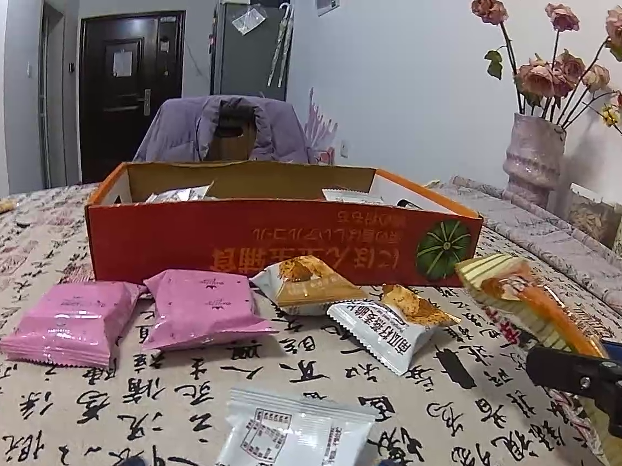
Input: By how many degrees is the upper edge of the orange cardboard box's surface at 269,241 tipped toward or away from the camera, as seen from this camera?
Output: toward by 22 deg
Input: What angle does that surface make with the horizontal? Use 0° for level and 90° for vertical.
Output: 88 deg
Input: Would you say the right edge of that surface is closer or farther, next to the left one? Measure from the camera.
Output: farther
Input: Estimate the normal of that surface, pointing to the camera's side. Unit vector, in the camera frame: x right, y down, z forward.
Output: x=0.29, y=0.35, z=-0.89
